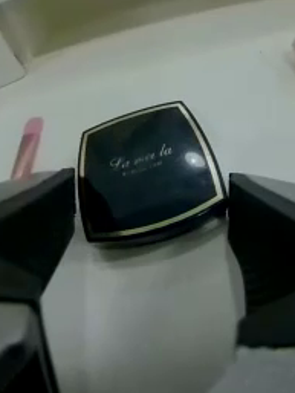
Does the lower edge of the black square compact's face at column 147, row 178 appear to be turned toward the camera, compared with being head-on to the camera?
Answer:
Yes
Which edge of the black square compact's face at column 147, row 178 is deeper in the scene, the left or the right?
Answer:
Left
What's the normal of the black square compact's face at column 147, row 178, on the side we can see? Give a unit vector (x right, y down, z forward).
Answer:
[-0.20, -0.31, -0.93]
